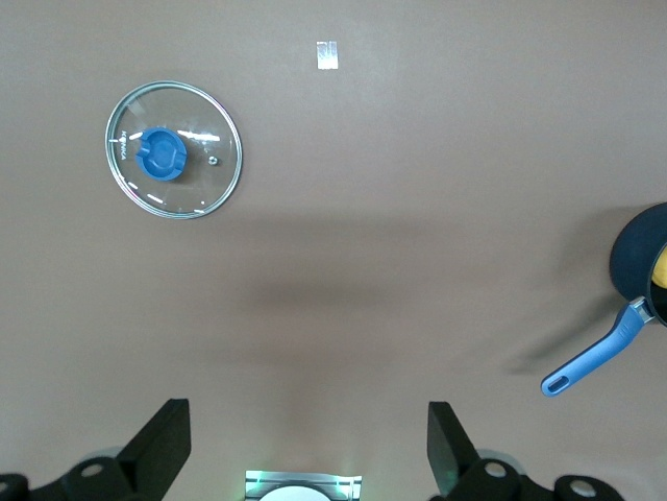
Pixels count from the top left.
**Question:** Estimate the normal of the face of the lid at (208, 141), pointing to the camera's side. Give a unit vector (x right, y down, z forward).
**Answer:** x=0.01, y=0.30, z=-0.95

